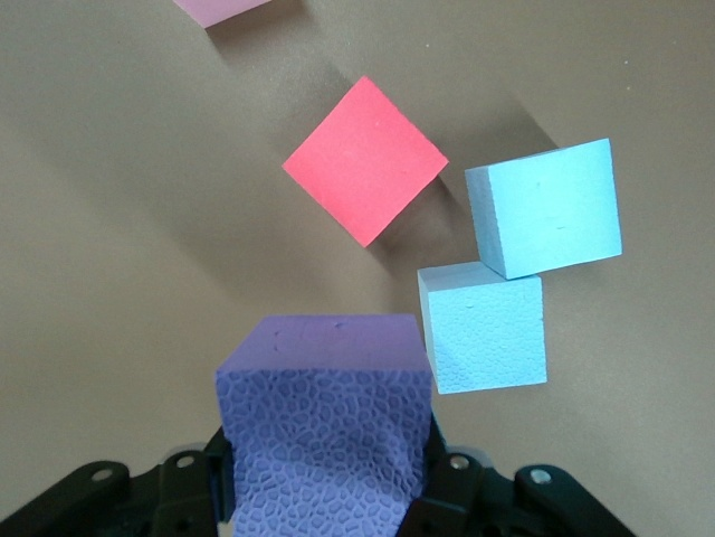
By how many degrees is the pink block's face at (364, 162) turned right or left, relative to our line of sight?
1° left
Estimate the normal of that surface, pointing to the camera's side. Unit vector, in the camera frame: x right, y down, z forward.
(-0.04, 0.18, -0.98)
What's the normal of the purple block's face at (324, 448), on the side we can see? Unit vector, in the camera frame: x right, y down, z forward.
(-0.02, 0.12, -0.99)
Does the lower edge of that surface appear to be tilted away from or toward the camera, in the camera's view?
away
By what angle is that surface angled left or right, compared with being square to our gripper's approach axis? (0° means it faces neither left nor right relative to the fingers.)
1° left
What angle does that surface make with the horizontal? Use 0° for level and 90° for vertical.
3°
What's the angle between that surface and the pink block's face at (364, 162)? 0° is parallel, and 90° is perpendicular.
4°
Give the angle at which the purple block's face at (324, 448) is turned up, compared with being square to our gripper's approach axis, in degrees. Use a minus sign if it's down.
-3
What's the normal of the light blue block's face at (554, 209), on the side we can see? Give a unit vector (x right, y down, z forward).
(-0.05, 0.18, -0.98)
